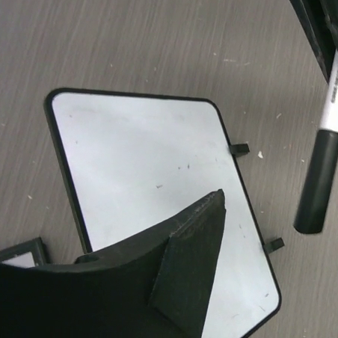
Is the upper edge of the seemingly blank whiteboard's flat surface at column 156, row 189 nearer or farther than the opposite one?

Farther

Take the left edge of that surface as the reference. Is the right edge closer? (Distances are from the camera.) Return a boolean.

False

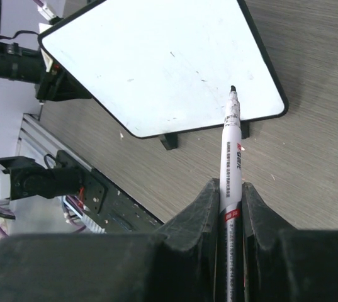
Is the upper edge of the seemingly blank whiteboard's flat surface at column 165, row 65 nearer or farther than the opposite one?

Nearer

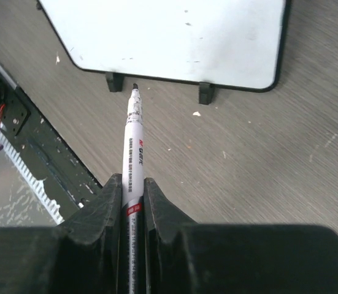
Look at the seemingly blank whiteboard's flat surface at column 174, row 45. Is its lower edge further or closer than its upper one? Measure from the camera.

Further

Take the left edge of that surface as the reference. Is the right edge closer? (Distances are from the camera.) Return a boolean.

True

